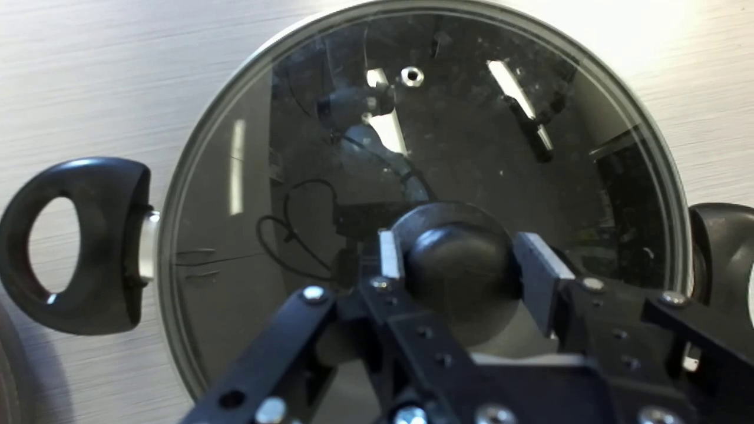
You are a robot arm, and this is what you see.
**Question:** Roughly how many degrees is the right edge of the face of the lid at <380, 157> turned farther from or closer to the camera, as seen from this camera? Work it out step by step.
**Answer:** Normal (right, down, forward): [0.05, 0.06, -1.00]
Result: Farther from the camera by 3°

